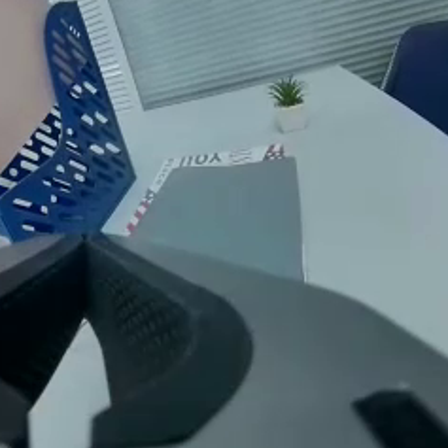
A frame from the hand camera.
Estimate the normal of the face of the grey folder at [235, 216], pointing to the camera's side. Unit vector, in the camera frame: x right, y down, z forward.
(-0.15, -0.76, -0.63)

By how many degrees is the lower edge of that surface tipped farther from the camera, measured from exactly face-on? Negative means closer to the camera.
-52

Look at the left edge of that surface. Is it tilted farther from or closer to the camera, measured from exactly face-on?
farther

